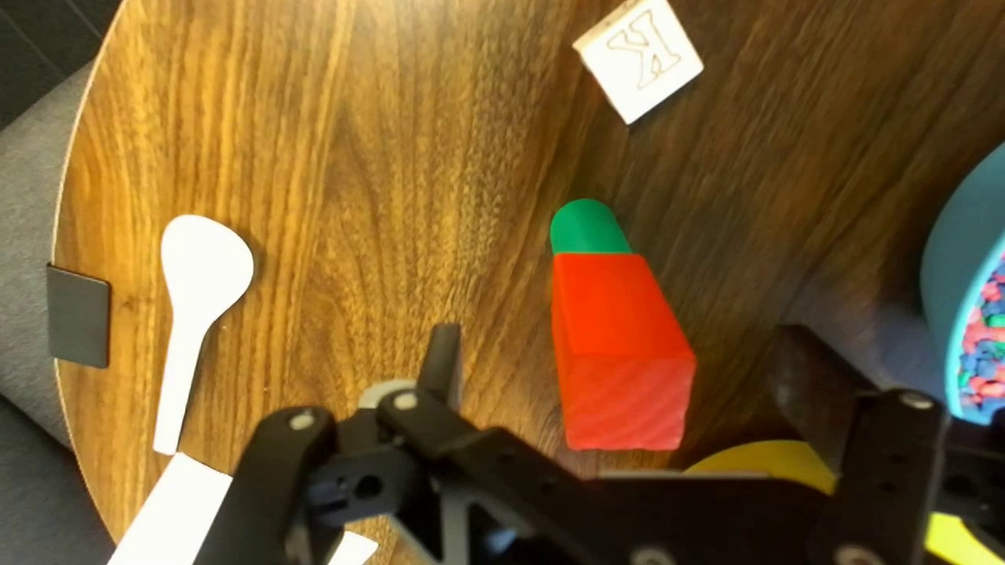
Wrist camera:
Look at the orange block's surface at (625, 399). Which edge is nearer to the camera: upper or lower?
the upper edge

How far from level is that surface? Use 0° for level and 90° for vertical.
3°

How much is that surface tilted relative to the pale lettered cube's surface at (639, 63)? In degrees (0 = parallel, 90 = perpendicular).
3°

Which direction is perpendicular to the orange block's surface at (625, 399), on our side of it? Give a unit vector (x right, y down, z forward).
[-0.04, 0.41, -0.91]

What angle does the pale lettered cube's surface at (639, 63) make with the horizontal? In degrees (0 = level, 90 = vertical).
0°

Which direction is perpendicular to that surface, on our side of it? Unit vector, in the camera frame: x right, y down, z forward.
[-0.01, 0.45, -0.89]

